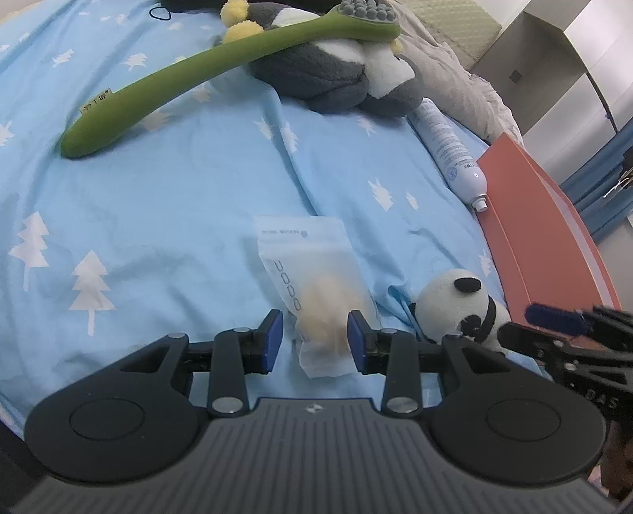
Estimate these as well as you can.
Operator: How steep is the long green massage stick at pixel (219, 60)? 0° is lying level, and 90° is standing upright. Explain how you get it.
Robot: Ends: left (61, 155); right (398, 14)
Axis, right to left (right, down, forward): (-0.64, 0.65, -0.42)
Up: (0.45, -0.50, -0.74)
Result: 17 degrees
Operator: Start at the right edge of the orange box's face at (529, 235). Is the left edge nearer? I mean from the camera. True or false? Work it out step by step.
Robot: Normal (right, down, forward): (-0.89, -0.31, -0.34)
Result: False
